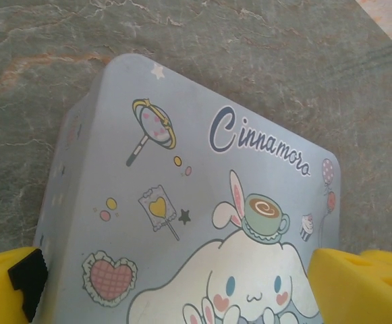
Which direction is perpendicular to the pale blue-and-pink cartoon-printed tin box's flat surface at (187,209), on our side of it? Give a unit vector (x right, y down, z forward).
(0.64, -0.07, -0.77)
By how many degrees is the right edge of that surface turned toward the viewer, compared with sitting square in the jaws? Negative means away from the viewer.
-36
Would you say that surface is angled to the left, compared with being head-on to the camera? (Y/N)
N
